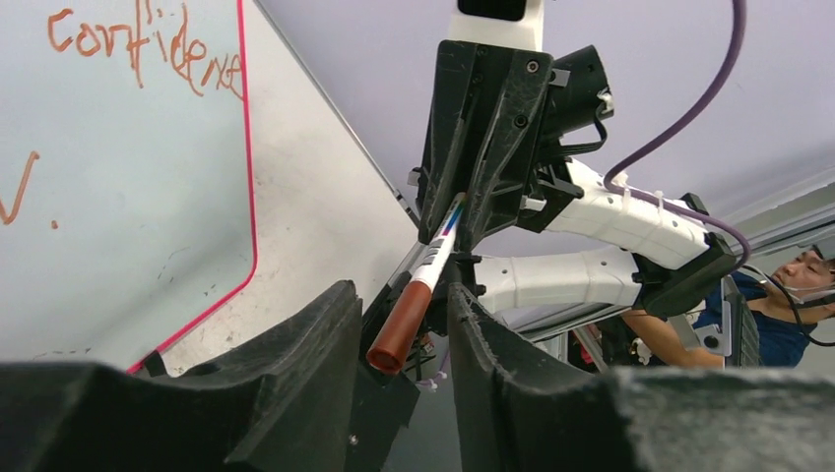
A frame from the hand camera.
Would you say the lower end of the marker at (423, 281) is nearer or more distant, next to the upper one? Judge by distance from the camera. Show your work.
Ends: lower (380, 371); upper (465, 194)
Axis, upper to lower (right, down, forward): x=-0.27, y=0.46, z=-0.85
Result: Nearer.
